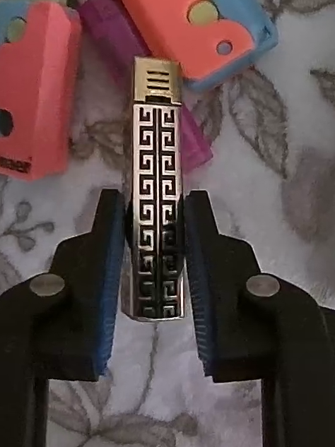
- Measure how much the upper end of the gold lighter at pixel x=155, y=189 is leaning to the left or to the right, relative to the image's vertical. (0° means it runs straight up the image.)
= 1 degree right
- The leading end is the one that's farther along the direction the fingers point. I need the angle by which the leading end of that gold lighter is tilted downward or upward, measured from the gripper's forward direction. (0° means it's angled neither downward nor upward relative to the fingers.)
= 57 degrees up
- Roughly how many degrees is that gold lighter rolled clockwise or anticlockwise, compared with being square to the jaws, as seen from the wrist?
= 1 degree clockwise
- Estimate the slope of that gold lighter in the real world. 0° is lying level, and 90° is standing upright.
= 6 degrees
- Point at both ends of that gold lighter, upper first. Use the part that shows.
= x=157, y=57 and x=153, y=321
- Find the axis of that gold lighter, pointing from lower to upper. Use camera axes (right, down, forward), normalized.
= [0.01, -1.00, 0.00]
